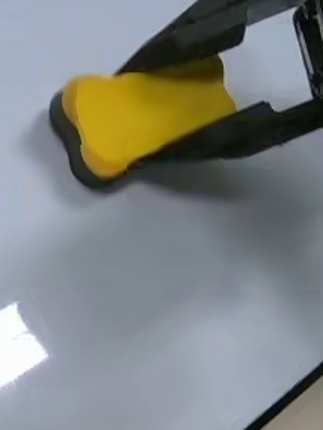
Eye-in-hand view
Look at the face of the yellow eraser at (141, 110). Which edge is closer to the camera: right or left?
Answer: left
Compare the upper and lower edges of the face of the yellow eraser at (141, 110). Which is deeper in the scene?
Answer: upper
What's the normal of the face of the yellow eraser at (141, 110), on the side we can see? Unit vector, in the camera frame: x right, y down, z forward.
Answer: x=0.42, y=-0.32, z=-0.85
